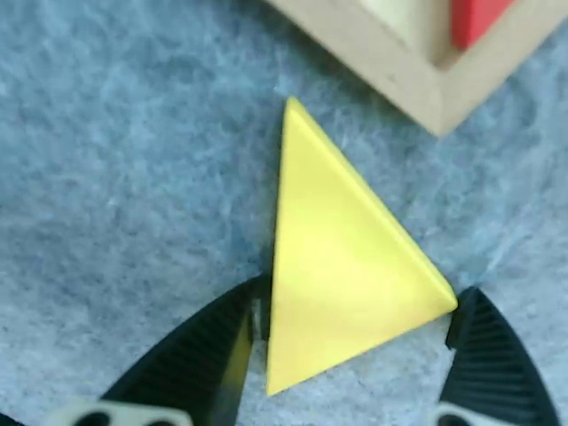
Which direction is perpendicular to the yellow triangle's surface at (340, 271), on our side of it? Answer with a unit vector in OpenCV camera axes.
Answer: [-0.06, 0.48, -0.88]
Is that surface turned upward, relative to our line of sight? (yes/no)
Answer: no
